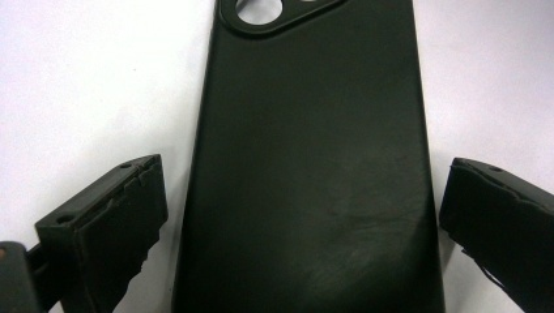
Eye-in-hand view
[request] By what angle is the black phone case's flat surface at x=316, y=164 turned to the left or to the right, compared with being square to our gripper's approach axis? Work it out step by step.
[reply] Normal (right, down, forward): [0.00, -0.25, -0.97]
Fingers: [0.00, -0.30, 0.95]
Result: 0 deg.
